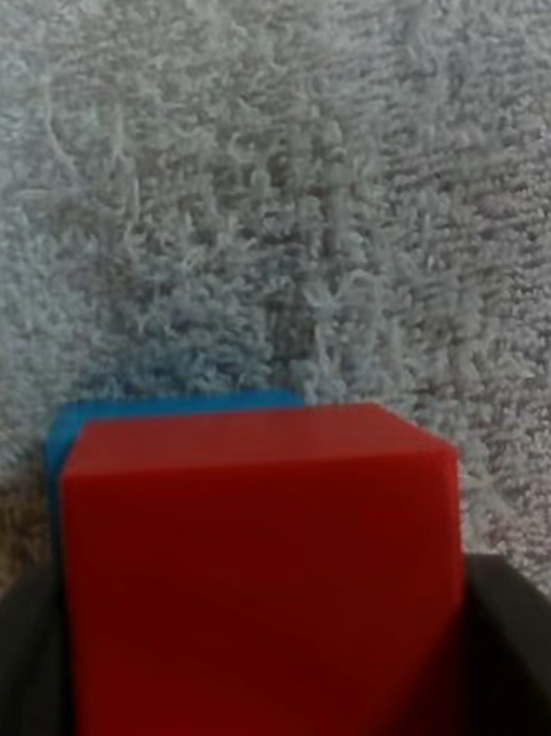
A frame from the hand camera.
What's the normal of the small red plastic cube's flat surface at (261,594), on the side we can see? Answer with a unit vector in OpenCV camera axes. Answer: x=0.13, y=0.09, z=-0.99
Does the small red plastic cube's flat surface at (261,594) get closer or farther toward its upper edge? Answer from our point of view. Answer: closer
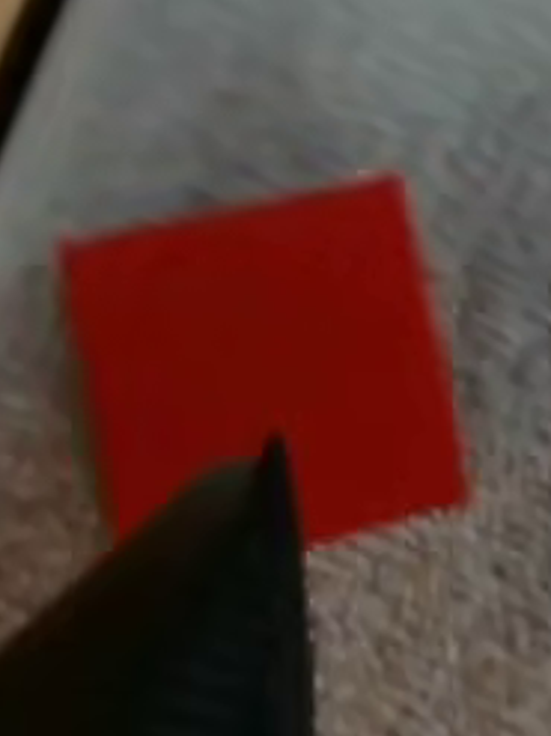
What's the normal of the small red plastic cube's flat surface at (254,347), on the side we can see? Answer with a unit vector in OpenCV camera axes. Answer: x=0.19, y=-0.16, z=-0.97
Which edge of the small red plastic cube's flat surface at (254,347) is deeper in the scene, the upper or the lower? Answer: the upper edge
